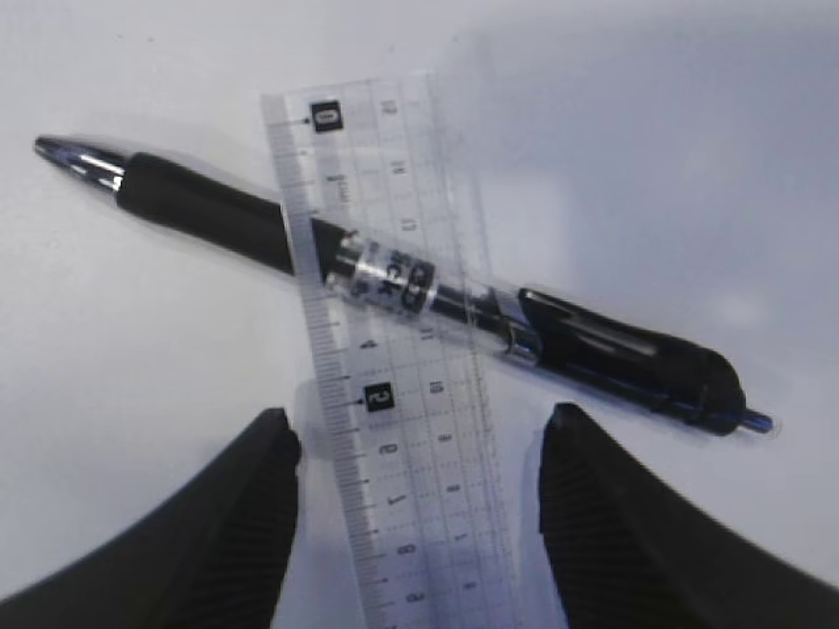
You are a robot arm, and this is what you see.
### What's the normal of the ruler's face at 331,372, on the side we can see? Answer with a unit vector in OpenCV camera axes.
x=0.16, y=0.11, z=-0.98

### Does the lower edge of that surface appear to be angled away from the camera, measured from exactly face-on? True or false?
True

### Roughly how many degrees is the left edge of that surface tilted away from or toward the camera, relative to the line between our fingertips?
Toward by 8 degrees

